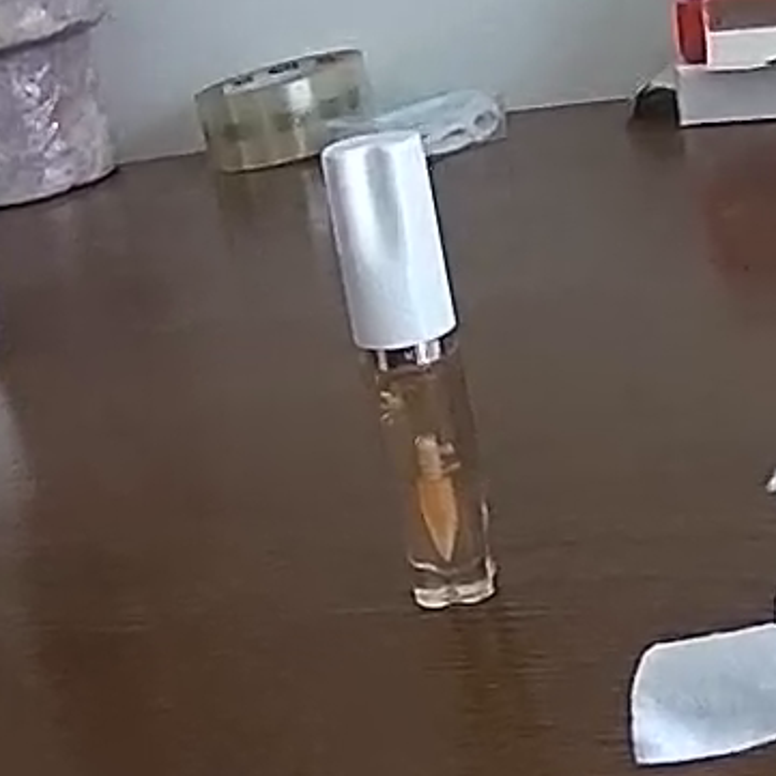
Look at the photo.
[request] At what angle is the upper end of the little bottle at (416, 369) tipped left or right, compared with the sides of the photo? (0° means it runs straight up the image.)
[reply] 12° left
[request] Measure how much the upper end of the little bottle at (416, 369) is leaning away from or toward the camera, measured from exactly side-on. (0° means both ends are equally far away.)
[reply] 24° toward
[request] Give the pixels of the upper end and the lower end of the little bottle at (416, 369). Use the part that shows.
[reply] (369, 132) and (467, 605)
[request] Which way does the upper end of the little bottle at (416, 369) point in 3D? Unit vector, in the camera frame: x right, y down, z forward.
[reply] (-0.20, -0.89, -0.40)
